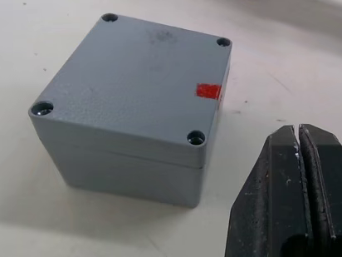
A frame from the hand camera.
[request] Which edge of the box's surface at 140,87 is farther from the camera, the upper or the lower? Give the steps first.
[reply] Normal (right, down, forward): [0.00, -0.62, -0.78]
Result: the upper edge
